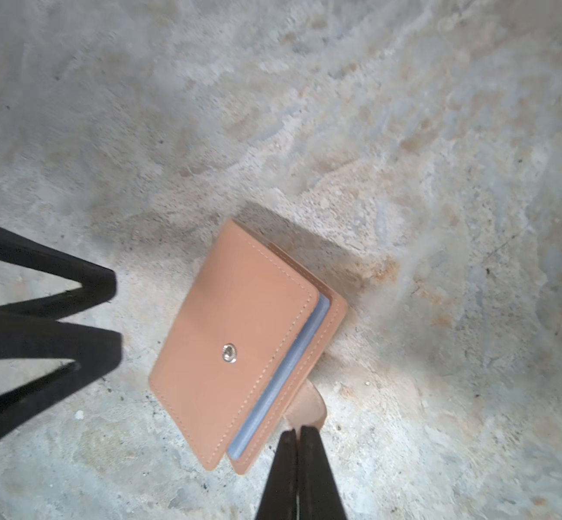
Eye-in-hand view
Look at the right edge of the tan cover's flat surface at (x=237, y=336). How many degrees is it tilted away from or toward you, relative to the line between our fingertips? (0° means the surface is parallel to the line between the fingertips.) 27° toward me
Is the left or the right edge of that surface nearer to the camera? the right edge
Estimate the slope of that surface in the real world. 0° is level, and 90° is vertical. 13°
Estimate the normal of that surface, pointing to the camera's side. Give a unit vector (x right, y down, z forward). (-0.52, -0.18, -0.83)
